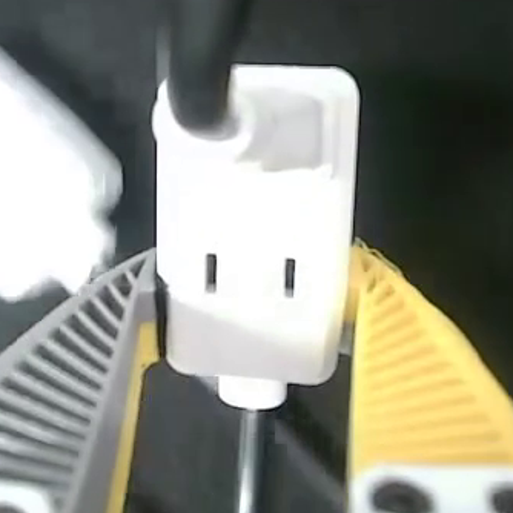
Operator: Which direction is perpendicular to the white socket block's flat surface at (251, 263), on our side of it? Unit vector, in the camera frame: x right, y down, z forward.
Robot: (-0.08, 0.41, -0.91)
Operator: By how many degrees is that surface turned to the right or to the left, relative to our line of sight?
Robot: 6 deg left
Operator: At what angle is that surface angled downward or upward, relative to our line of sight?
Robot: 25 deg down
